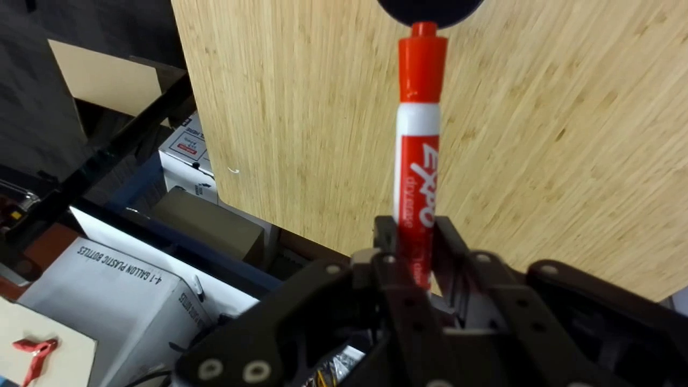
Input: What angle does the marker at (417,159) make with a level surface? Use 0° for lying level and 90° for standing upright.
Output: 32°
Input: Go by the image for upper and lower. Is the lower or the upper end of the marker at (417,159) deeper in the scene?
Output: lower
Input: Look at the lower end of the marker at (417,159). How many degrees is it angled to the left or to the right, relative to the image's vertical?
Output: 1° left
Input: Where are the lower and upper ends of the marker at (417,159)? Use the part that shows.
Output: (414,288) and (420,22)
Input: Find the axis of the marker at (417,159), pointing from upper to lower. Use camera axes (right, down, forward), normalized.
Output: [0.02, 0.97, 0.23]
